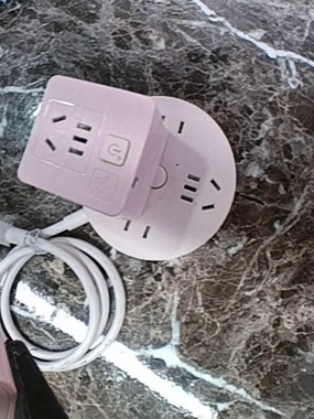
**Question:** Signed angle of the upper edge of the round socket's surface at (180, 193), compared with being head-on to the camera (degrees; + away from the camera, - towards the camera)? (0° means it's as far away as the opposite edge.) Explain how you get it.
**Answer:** Normal (right, down, forward): (-0.07, -0.04, -1.00)
Result: 4

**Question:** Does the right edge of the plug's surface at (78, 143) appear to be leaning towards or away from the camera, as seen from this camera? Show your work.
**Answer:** Normal (right, down, forward): (-0.11, -0.05, -0.99)
Result: towards

